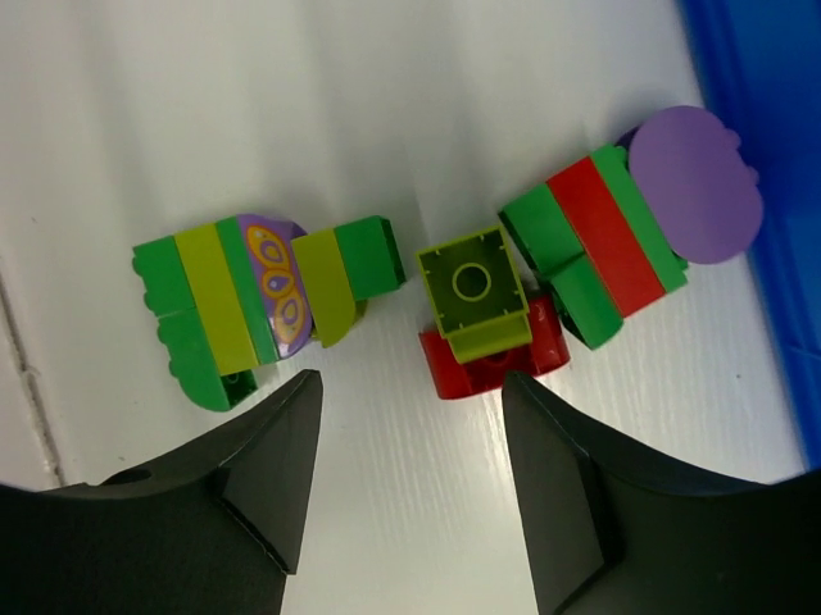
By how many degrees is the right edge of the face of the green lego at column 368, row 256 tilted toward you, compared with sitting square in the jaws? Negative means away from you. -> 5
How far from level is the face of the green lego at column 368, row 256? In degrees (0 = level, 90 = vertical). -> 1°.
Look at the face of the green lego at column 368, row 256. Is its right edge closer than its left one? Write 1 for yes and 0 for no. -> 1
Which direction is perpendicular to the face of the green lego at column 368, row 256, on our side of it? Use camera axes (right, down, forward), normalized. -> x=-0.10, y=0.13, z=-0.99
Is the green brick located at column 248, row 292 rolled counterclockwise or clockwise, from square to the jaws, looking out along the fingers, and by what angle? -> Counterclockwise by 20°.
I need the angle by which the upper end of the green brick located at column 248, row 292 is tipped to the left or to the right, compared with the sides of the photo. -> To the left by 17°.
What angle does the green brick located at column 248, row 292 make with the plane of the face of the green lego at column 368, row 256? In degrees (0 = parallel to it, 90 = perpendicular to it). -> 0°.
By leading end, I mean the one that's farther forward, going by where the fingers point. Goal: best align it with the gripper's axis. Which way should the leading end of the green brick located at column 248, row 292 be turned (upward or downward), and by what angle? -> Turn it downward by 48°.
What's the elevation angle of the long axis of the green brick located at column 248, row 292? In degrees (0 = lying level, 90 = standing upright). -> 0°.
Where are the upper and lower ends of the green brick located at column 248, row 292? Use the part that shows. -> column 225, row 219 and column 270, row 363
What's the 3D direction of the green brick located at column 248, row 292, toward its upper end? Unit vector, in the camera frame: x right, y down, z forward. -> x=-0.26, y=-0.96, z=-0.10
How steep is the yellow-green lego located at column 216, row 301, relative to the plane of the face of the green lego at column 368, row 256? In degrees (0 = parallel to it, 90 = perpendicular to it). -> 1°.
